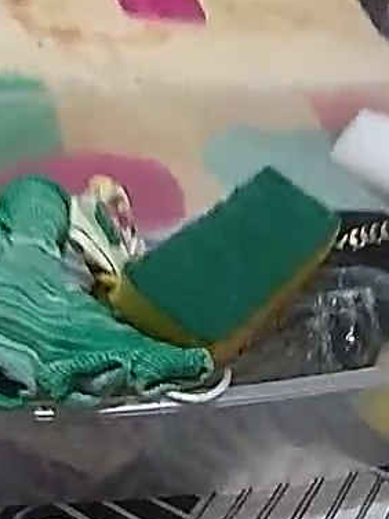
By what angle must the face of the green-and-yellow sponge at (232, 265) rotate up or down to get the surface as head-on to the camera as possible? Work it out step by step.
Normal (right, down, forward): (0.16, -0.36, -0.92)
Result: Turn it down by 21 degrees.
